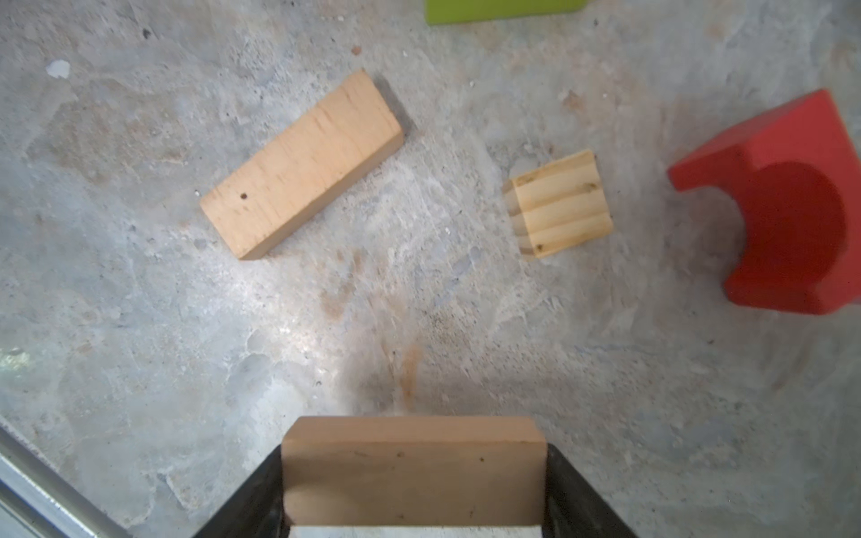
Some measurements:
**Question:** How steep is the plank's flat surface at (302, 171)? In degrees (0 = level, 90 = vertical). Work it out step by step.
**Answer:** Normal (right, down, forward): (0.02, 0.01, -1.00)
Up: (0.04, 0.03, -1.00)
Result: 2 degrees.

